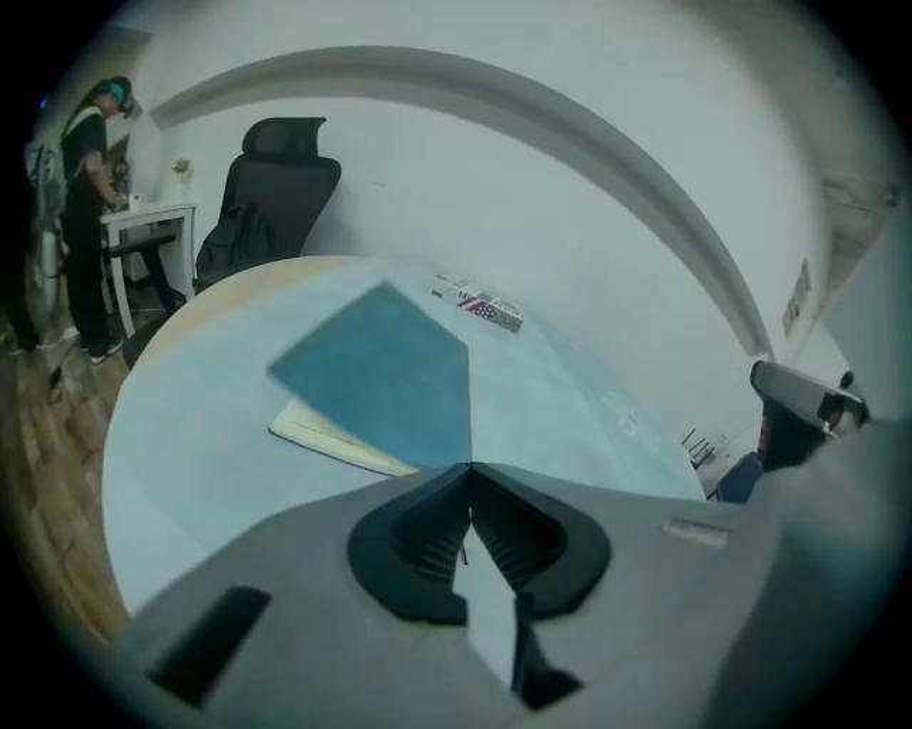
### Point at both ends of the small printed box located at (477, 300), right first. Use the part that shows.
(522, 322) and (431, 280)

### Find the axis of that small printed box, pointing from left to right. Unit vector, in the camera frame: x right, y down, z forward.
x=0.89, y=0.45, z=-0.07

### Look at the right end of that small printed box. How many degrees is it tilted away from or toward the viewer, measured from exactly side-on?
7 degrees toward

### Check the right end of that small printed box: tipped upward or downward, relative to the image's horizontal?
down

